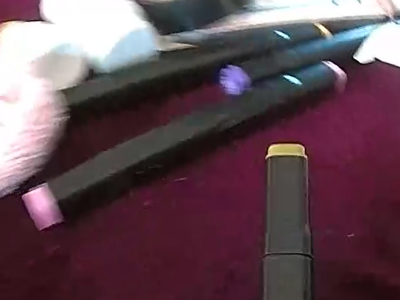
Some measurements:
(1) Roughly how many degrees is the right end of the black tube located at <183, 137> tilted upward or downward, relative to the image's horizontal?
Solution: 25° upward.
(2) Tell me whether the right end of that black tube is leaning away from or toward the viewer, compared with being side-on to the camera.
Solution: Away from the viewer.
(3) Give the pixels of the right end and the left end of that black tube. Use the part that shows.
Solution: <342, 70> and <29, 214>
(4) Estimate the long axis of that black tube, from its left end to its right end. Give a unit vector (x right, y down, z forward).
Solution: (0.84, -0.40, 0.37)
